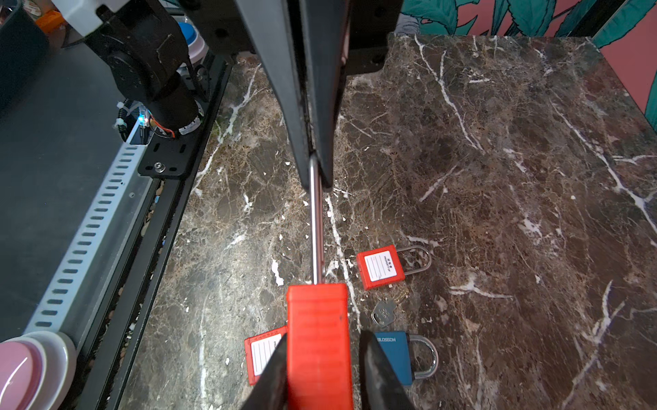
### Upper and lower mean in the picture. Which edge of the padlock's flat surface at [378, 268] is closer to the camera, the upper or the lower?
lower

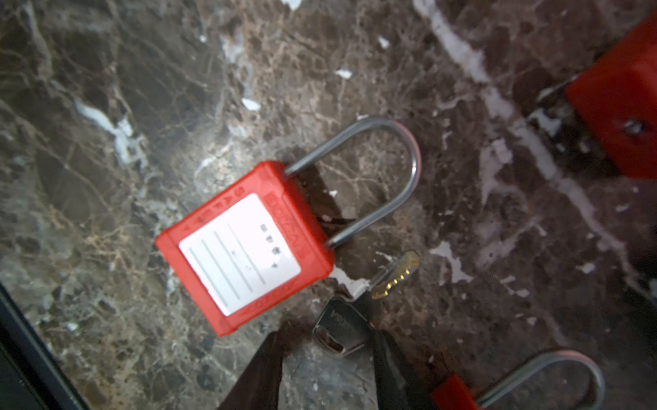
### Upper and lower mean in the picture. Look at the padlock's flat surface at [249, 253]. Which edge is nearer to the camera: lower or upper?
upper

